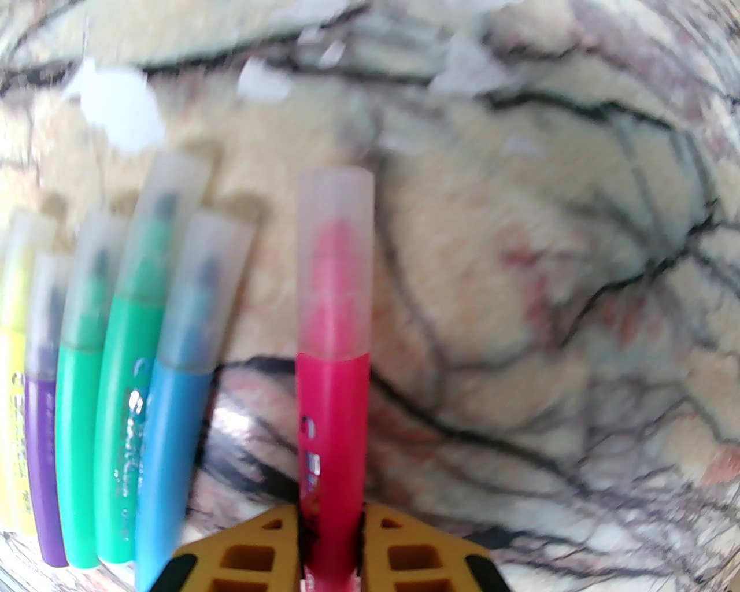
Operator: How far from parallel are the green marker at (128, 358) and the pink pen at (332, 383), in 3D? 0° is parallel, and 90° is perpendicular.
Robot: 17 degrees
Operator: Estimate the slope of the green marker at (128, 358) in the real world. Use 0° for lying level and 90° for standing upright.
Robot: 3 degrees
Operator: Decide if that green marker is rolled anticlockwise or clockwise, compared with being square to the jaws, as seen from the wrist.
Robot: clockwise
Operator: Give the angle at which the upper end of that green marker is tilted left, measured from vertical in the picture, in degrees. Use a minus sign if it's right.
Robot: -10
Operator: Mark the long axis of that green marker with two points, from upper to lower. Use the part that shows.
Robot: (184, 154) and (114, 563)
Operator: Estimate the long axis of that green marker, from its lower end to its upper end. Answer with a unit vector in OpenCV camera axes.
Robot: [0.29, -0.96, -0.01]
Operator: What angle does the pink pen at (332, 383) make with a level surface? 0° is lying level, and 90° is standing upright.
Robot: 1 degree
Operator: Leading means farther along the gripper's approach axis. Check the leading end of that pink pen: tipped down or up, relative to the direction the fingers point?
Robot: up
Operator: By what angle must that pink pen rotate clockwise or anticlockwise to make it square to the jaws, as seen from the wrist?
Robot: turn it anticlockwise by 1 degree
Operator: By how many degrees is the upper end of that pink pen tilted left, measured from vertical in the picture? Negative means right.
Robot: 0
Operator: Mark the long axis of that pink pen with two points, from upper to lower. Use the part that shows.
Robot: (333, 166) and (330, 591)
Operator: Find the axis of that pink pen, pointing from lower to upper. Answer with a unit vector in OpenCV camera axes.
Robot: [0.01, -1.00, -0.07]
